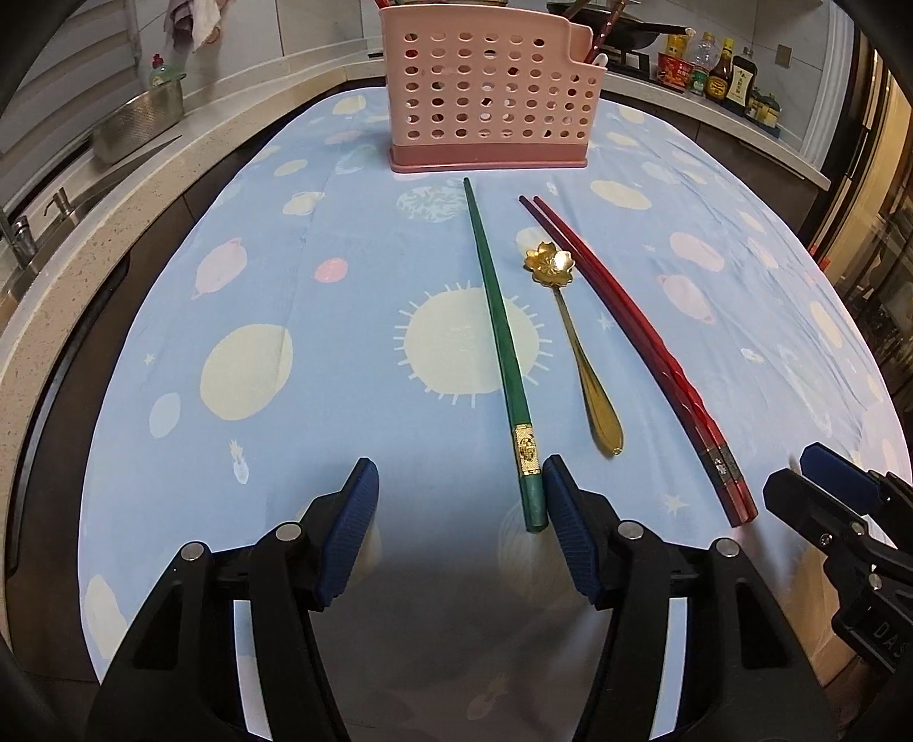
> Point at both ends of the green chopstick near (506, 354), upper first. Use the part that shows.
(465, 178) and (538, 532)
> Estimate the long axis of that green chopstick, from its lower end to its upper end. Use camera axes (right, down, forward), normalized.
[-0.09, -0.83, 0.55]
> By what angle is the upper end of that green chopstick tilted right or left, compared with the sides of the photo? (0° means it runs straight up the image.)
12° left
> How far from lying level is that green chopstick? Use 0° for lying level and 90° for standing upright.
1°
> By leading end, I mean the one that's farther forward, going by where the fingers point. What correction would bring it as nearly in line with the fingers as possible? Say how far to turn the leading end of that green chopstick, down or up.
turn it 41° down
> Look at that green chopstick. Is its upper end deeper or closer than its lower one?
deeper
